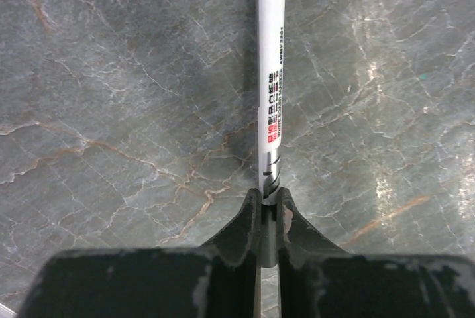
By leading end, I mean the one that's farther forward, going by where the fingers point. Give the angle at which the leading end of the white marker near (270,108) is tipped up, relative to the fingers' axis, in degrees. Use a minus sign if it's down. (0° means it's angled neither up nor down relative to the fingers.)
64
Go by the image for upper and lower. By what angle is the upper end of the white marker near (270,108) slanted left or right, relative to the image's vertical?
1 deg right
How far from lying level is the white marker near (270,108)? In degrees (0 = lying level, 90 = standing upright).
9 deg
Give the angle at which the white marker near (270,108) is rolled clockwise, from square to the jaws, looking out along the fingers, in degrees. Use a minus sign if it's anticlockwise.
2
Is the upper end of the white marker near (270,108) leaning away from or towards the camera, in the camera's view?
towards
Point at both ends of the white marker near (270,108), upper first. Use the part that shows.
(272,0) and (269,205)
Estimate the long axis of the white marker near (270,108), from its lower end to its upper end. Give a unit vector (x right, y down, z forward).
[-0.03, -0.91, -0.41]
